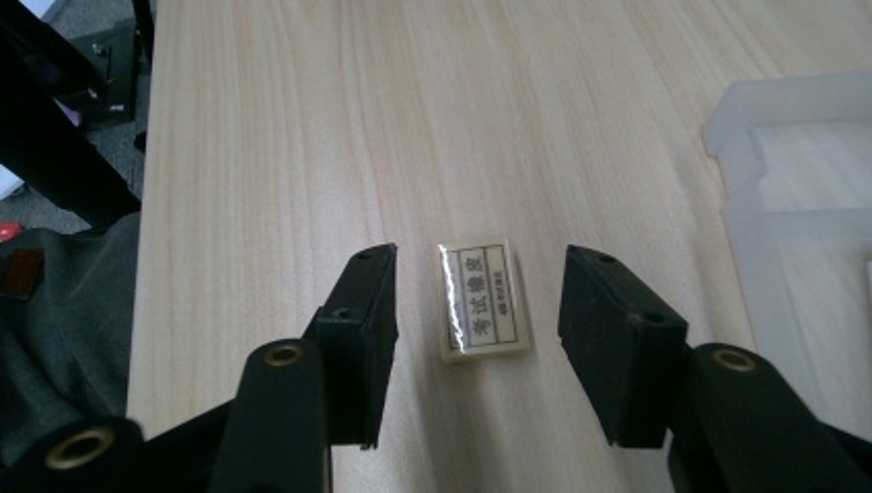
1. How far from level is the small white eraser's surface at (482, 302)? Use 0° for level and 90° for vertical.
1°
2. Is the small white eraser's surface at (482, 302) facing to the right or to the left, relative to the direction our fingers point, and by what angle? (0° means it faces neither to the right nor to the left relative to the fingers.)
to the left by 9°
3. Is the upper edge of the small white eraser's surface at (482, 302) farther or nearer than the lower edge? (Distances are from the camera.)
farther
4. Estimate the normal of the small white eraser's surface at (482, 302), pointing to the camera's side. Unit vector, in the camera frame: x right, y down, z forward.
x=-0.11, y=-0.35, z=-0.93
